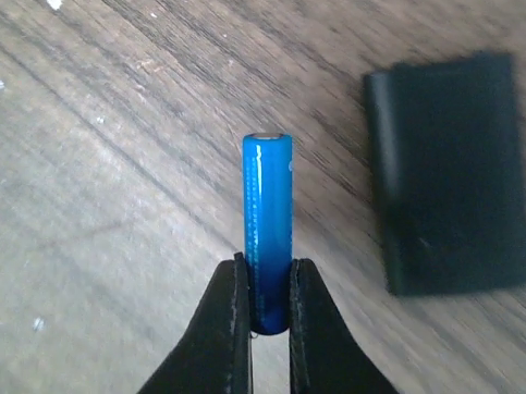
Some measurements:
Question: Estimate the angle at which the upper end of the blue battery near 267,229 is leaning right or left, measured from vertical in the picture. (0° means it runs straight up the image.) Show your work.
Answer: Ends: upper 264,134; lower 270,334
Result: 2 degrees left.

